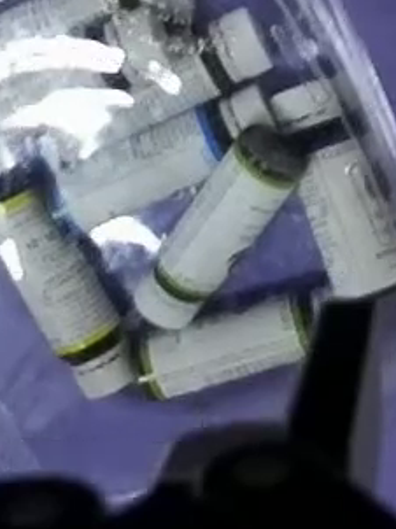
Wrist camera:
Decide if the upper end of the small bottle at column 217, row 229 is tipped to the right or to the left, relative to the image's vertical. Right
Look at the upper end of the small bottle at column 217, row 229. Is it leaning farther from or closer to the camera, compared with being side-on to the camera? Closer
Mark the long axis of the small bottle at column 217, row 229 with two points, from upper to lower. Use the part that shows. column 281, row 137 and column 152, row 324
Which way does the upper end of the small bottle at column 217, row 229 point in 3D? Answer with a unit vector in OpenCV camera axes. x=0.46, y=-0.69, z=-0.57
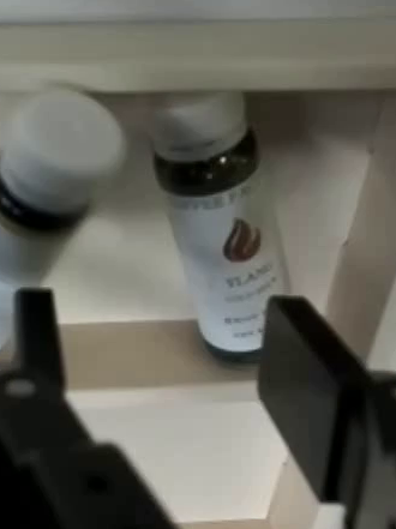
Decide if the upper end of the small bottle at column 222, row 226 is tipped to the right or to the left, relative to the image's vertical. Left
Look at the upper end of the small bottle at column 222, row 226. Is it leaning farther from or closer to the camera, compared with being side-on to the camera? Closer
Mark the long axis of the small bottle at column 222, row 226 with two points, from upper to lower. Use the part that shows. column 200, row 89 and column 243, row 364
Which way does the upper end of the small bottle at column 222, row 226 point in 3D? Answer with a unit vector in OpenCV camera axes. x=-0.14, y=-0.80, z=-0.58
